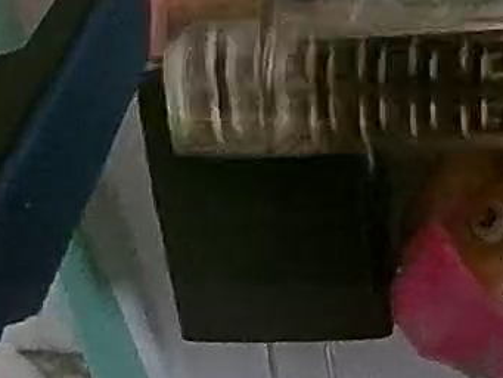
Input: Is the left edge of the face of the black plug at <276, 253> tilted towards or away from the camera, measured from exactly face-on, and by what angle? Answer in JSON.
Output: {"direction": "away", "degrees": 12}
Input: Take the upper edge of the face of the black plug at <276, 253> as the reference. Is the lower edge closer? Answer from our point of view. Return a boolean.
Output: false
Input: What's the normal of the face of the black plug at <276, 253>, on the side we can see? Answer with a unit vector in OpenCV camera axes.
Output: [-0.22, 0.26, -0.94]
